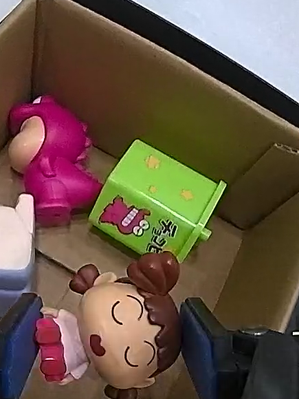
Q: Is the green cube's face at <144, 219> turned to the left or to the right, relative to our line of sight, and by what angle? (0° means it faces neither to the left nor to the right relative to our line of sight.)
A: left by 18 degrees
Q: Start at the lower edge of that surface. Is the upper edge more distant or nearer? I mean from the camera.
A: nearer
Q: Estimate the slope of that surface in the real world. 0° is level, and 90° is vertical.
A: 52 degrees
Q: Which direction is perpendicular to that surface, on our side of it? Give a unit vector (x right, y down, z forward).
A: [-0.27, 0.40, -0.88]
